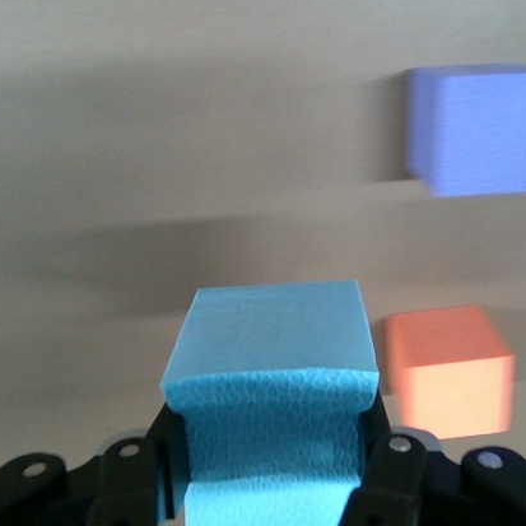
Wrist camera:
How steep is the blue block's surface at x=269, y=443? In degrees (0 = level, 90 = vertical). 9 degrees
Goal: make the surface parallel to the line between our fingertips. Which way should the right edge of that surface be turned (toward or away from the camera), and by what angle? 0 degrees
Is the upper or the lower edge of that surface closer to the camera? upper
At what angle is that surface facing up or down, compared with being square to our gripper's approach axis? 6 degrees down
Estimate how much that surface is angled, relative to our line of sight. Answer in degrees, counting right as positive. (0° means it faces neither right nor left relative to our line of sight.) -5
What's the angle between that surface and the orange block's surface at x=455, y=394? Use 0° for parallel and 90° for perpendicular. 8 degrees
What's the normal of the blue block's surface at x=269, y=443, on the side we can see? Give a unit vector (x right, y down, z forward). [-0.09, 0.30, -0.95]
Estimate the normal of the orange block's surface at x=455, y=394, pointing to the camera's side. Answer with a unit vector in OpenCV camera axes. [-0.07, 0.43, -0.90]
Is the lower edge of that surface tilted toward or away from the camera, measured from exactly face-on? away
